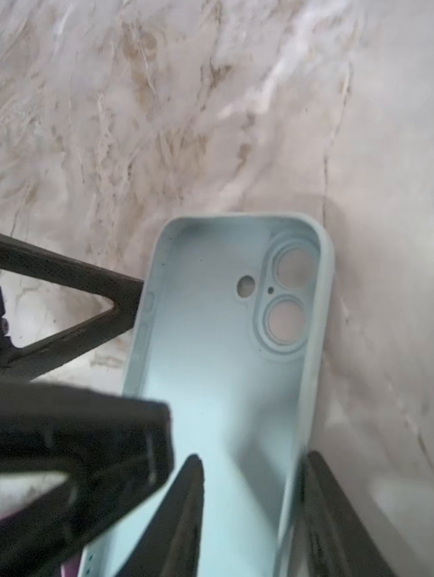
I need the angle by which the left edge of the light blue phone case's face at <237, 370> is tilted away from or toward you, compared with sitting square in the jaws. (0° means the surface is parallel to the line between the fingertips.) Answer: 27° away
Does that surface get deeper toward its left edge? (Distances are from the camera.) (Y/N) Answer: Y
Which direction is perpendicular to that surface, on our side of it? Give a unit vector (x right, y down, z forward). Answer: (-0.54, -0.21, -0.81)
